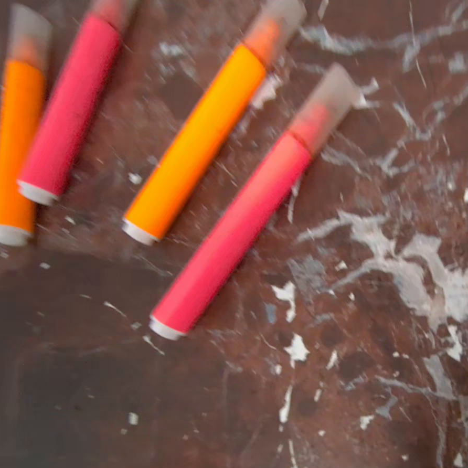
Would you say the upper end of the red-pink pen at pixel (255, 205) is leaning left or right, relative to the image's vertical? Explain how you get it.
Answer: Ends: upper (349, 76); lower (161, 335)
Result: right
